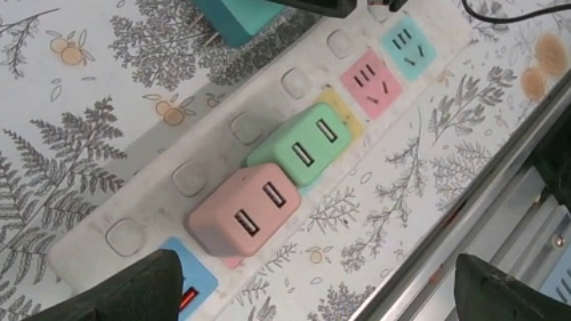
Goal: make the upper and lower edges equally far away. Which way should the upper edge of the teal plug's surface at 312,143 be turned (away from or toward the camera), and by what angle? turn it toward the camera by 15°
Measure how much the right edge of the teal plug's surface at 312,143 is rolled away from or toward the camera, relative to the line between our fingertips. away from the camera by 29°
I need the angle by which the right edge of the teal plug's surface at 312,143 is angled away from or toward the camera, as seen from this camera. away from the camera by 29°
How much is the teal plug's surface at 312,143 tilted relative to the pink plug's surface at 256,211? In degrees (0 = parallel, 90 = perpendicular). 3°
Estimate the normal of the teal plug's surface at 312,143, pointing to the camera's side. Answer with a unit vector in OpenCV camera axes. x=0.43, y=-0.20, z=-0.88
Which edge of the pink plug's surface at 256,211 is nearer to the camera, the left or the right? the left edge
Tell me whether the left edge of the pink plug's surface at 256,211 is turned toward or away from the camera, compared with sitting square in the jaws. toward the camera
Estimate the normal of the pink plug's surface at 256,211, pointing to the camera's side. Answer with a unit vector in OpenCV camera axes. x=0.45, y=-0.16, z=-0.88
